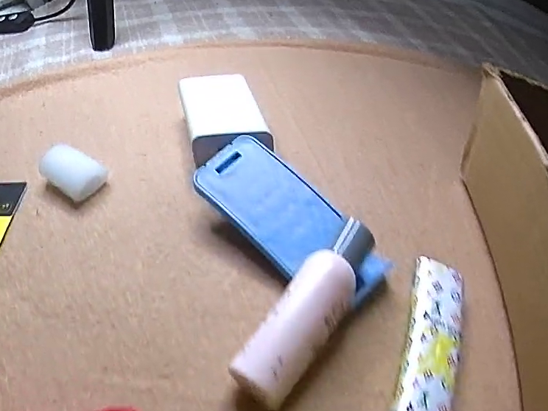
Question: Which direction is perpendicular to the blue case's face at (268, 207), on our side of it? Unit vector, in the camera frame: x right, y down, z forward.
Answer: x=0.12, y=-0.52, z=-0.85

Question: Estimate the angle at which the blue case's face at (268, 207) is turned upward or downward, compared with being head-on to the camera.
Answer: up by 31°

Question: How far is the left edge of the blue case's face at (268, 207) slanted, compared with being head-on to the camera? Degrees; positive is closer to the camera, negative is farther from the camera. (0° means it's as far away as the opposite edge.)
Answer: 7

